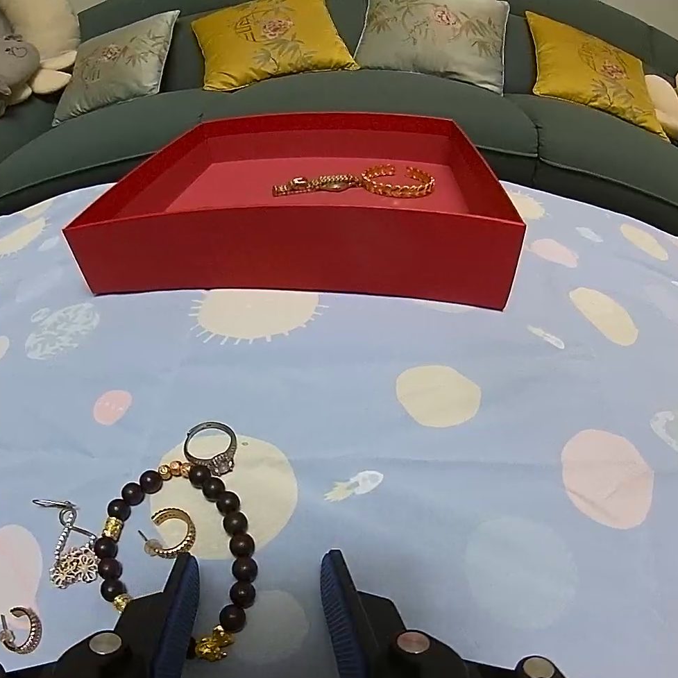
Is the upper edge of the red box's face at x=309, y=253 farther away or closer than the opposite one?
Closer.
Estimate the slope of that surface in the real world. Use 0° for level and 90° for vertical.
89°.
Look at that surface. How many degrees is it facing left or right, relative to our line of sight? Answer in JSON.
{"direction": "left", "degrees": 10}
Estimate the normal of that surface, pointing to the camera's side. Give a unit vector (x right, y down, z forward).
[-0.12, 0.67, -0.73]
